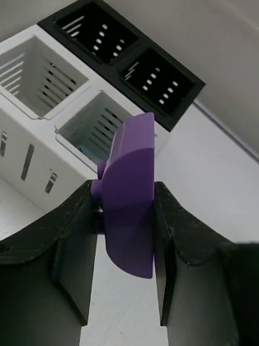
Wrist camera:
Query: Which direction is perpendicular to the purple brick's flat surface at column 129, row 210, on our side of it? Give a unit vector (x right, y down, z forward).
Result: (-0.04, 0.50, -0.87)
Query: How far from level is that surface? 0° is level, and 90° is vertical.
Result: 61 deg.
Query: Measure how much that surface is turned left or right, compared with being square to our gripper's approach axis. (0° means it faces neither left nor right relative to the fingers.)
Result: 2 deg left.
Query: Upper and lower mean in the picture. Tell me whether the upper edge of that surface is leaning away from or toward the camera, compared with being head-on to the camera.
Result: Toward the camera.
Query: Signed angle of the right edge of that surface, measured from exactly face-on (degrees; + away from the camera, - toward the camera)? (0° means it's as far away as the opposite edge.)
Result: -3
